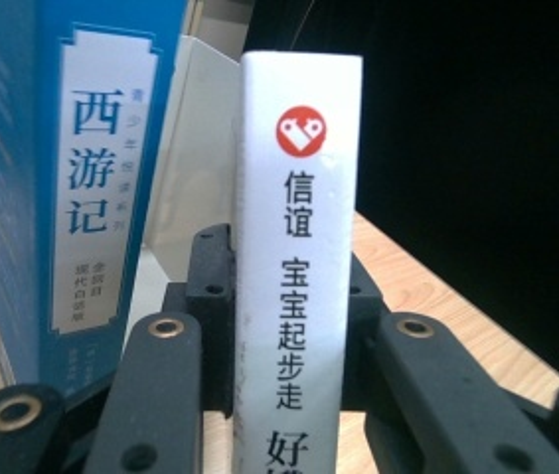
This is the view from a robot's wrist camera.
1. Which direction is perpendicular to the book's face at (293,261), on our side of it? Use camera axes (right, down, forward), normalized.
x=0.13, y=0.20, z=-0.97
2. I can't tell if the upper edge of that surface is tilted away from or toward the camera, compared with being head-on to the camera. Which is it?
toward the camera
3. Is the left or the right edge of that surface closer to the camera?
the left edge
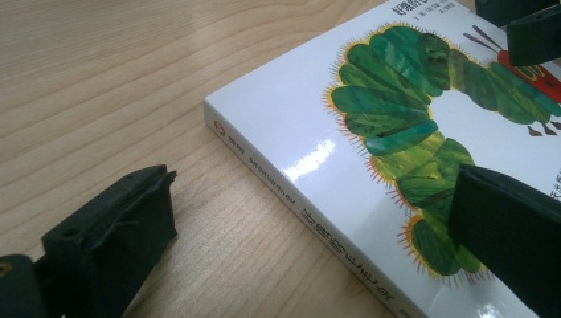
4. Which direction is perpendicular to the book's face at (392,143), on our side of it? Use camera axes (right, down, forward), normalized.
x=0.18, y=-0.50, z=-0.85
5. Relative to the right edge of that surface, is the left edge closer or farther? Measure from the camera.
closer
